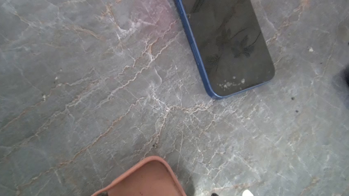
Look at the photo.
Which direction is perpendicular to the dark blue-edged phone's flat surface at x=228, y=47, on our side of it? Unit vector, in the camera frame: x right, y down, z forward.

x=0.27, y=-0.26, z=-0.93

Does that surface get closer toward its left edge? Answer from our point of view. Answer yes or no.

Yes

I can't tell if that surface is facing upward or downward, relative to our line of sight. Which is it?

Up

